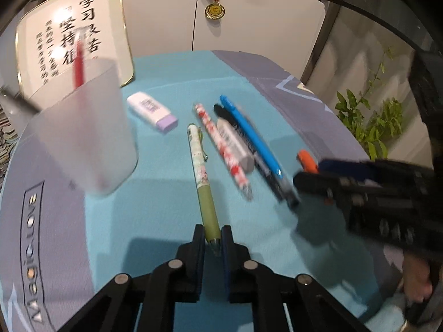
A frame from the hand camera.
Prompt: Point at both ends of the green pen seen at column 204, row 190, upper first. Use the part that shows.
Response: column 193, row 123 and column 216, row 256

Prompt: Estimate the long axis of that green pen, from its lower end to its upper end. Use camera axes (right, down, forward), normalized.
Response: [-0.20, -0.78, 0.59]

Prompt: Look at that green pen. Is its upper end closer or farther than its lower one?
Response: Farther

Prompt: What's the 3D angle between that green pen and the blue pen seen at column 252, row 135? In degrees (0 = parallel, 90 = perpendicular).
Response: 12 degrees

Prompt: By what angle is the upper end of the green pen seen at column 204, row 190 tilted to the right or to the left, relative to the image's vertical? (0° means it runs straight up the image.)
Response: 10 degrees to the left

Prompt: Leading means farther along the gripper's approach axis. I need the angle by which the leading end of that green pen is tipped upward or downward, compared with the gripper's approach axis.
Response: 44 degrees upward

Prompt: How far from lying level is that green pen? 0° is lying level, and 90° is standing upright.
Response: 2 degrees

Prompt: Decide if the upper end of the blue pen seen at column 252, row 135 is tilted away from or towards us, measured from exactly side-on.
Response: Away from us

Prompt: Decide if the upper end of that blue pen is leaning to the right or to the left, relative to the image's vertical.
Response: To the left

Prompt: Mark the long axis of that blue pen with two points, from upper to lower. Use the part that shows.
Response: column 220, row 95 and column 282, row 178

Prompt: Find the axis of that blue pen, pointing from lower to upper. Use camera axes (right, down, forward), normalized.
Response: [-0.39, -0.76, 0.52]

